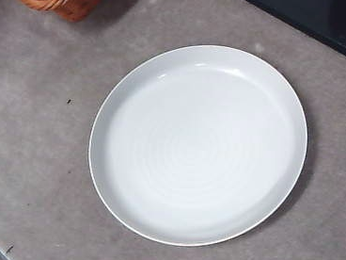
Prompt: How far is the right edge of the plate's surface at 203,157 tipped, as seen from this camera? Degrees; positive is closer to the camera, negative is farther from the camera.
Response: 8

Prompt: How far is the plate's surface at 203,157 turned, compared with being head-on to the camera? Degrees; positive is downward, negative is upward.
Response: -22

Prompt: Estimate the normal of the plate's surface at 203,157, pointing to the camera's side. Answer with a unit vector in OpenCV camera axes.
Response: (-0.19, -0.43, -0.88)

